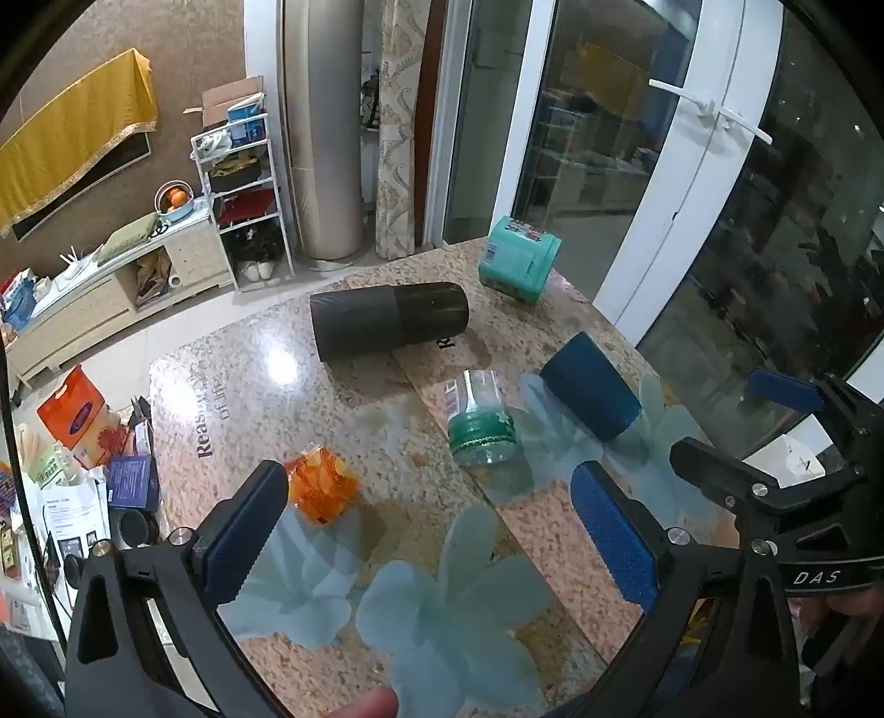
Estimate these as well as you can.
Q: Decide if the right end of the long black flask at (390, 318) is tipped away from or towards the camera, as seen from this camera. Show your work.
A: Ends: right (469, 308); left (313, 331)
Axis, left to right (right, down, forward): x=0.92, y=-0.17, z=0.35
Result: Away
